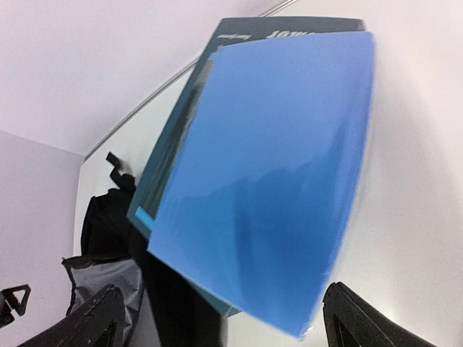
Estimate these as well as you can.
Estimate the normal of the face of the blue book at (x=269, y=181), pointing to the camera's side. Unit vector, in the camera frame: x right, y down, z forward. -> (-0.55, -0.28, -0.78)
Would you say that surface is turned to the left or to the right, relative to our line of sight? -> Left.
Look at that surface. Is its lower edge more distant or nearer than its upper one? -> Nearer.
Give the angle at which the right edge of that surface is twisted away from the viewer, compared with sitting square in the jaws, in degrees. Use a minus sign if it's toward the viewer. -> -35
